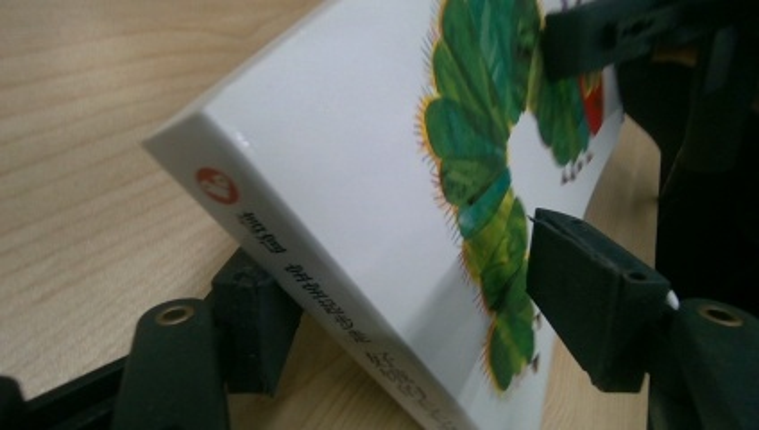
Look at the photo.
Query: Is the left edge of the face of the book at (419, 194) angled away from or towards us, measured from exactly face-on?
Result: Towards
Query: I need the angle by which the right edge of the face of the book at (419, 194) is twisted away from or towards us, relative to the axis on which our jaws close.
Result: 43° away
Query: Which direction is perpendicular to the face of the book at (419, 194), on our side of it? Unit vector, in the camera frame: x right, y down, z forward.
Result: (0.69, -0.06, -0.73)
